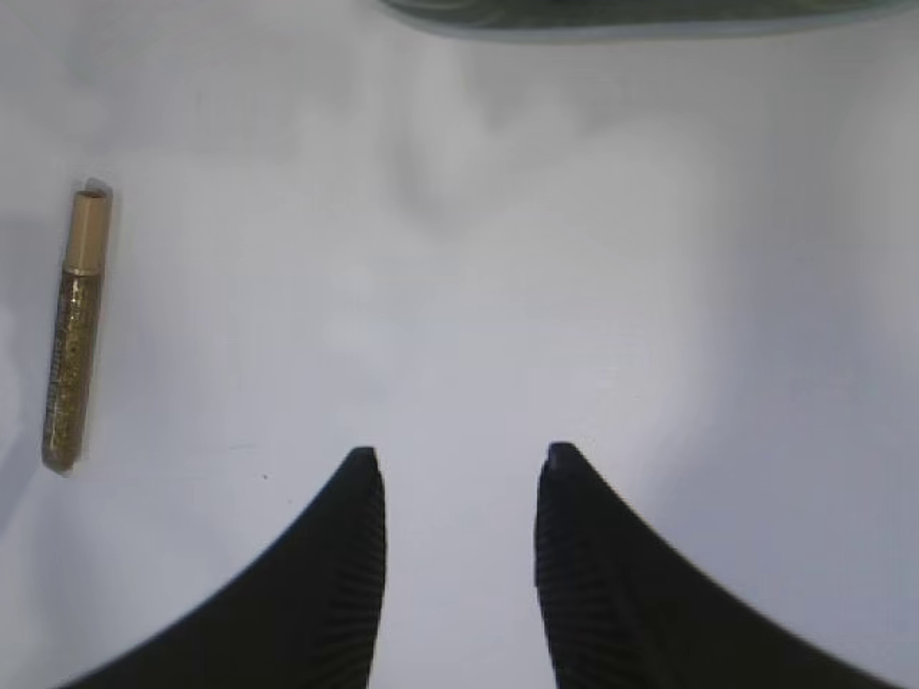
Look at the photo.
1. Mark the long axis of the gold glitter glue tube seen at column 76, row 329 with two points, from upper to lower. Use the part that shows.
column 95, row 190 and column 57, row 472
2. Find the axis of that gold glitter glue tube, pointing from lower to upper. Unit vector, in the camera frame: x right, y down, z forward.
(0.28, -0.90, -0.33)
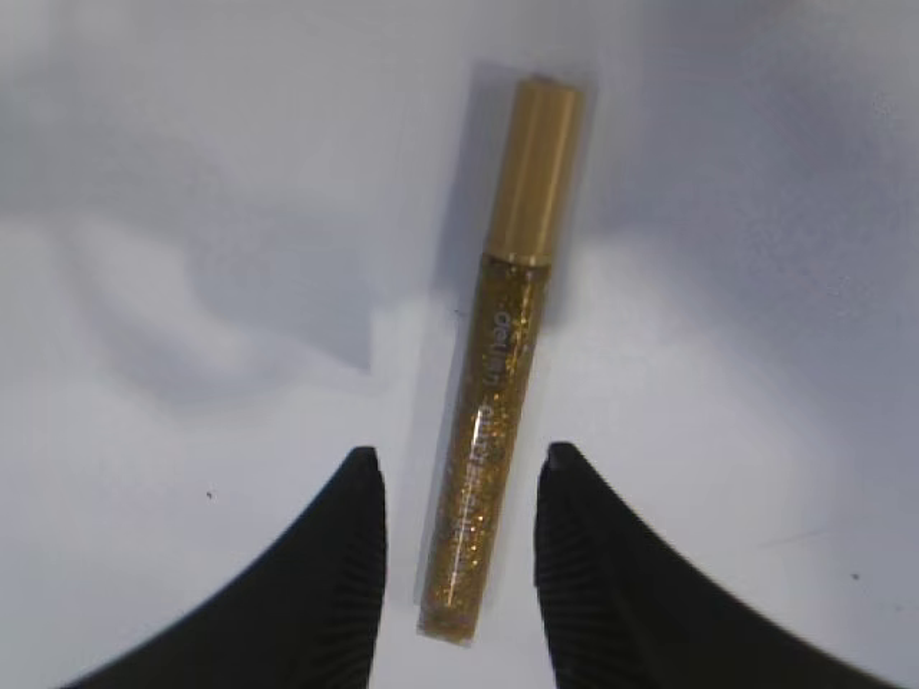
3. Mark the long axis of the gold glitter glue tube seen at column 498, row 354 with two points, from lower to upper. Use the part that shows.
column 443, row 640 and column 552, row 79
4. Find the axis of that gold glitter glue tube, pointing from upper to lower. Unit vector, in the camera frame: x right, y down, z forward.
(-0.16, 0.91, 0.39)
